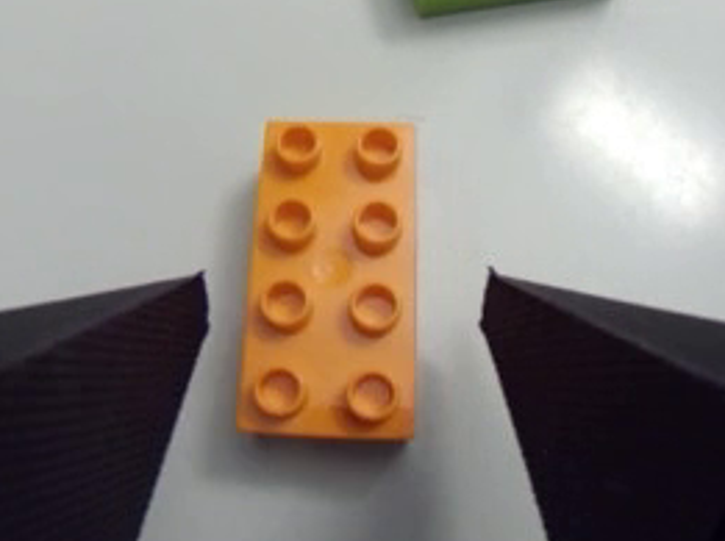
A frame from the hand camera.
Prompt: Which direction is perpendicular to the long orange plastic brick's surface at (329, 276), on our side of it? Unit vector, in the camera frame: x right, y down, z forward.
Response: [0.05, -0.29, -0.96]

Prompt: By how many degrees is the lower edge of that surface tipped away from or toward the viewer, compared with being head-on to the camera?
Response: 16 degrees toward

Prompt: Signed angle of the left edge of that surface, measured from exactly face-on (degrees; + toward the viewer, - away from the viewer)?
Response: 0

